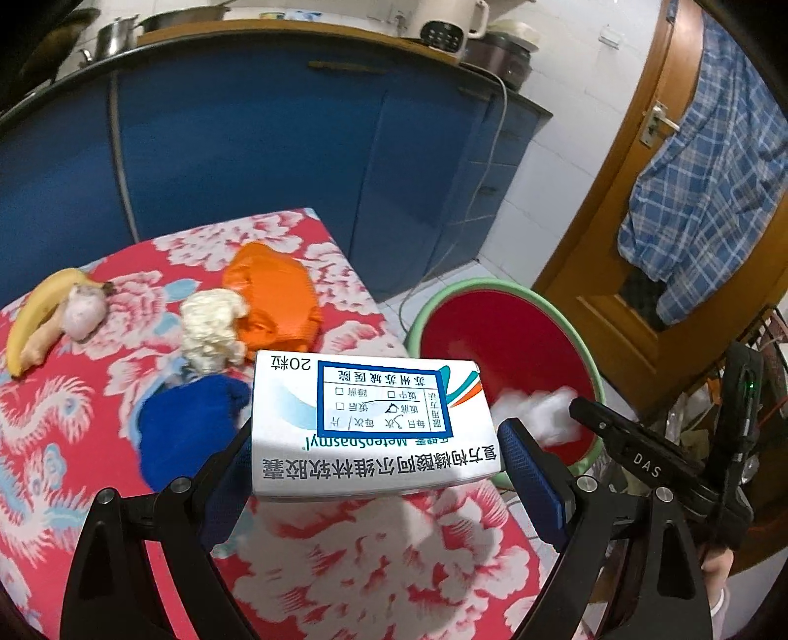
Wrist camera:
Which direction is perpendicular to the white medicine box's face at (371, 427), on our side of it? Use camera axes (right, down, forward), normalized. (0.32, -0.59, -0.74)
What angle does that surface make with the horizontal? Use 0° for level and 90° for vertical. 7°
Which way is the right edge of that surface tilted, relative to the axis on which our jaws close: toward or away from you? Away
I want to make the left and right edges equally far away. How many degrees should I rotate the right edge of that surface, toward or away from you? Turn it toward me by 16°
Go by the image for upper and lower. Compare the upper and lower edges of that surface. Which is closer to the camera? Lower
